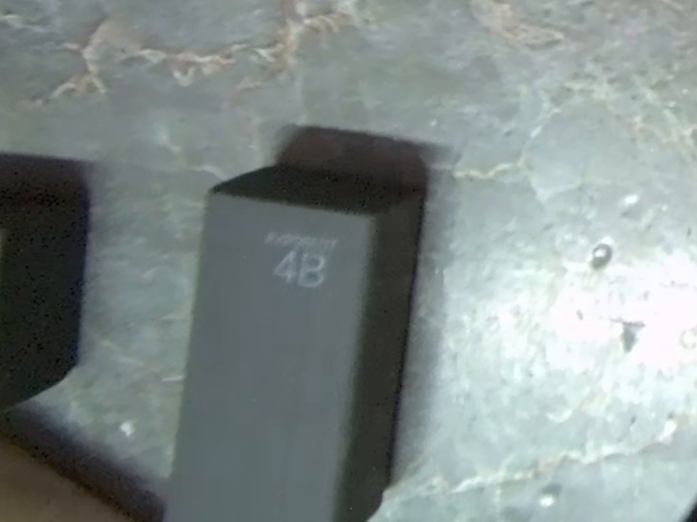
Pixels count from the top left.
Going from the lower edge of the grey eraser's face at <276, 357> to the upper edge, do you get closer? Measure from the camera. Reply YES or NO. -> YES
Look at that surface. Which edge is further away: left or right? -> Left.
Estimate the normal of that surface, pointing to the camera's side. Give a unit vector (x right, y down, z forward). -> [-0.64, 0.34, -0.69]
